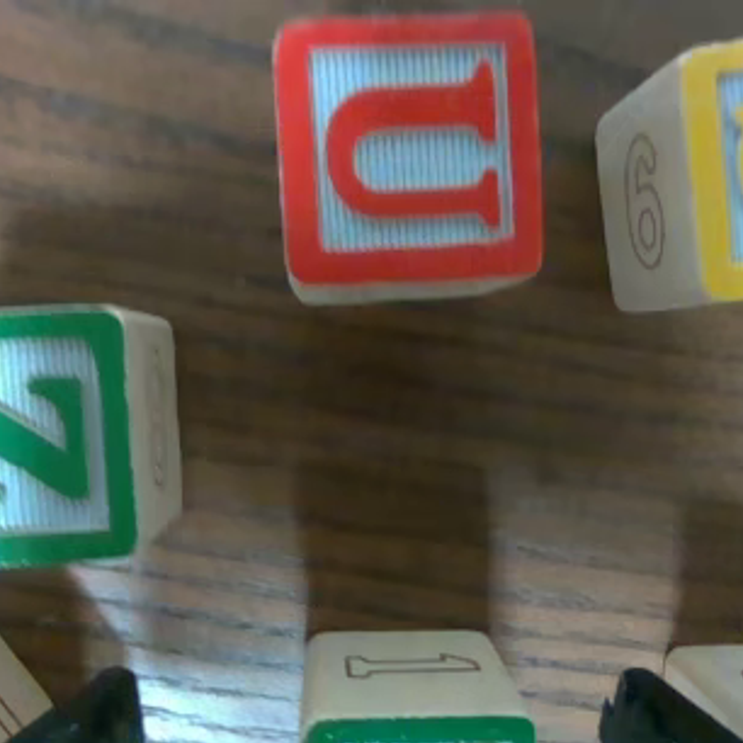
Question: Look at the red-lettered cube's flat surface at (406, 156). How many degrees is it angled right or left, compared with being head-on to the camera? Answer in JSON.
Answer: {"direction": "right", "degrees": 6}

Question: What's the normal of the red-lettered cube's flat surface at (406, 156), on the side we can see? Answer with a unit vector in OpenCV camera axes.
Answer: [0.06, 0.03, -1.00]

